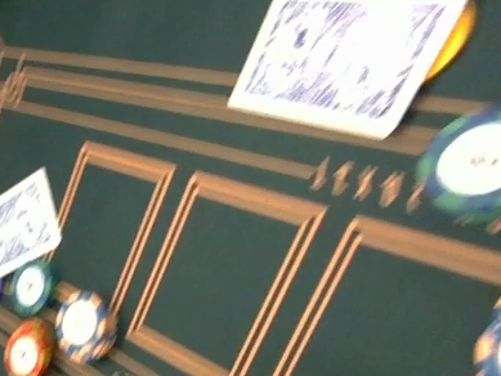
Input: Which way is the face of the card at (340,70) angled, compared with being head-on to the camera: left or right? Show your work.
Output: Normal (right, down, forward): (-0.43, -0.20, -0.88)
Result: left
